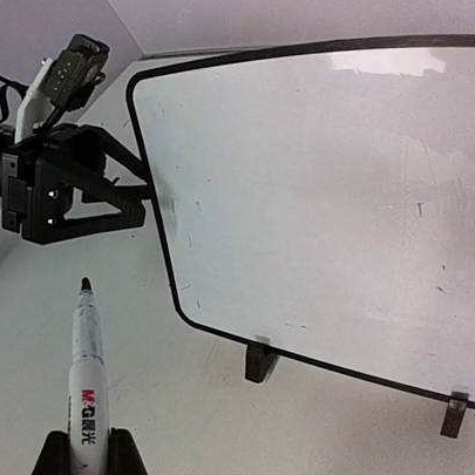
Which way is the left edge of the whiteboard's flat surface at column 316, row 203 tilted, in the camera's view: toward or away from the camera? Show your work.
Normal (right, down, forward): [-0.46, 0.46, -0.76]
Result: away
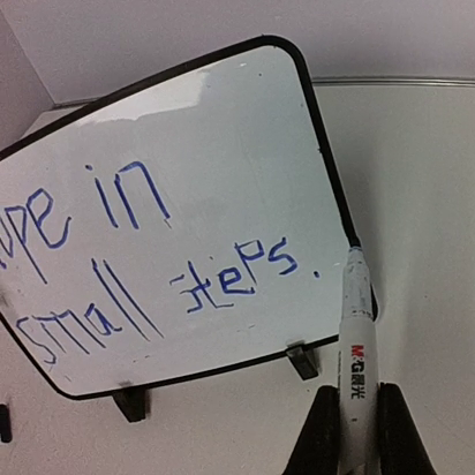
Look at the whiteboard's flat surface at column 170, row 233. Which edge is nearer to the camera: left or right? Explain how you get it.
Normal (right, down, forward): [-0.12, 0.42, -0.90]
Result: right
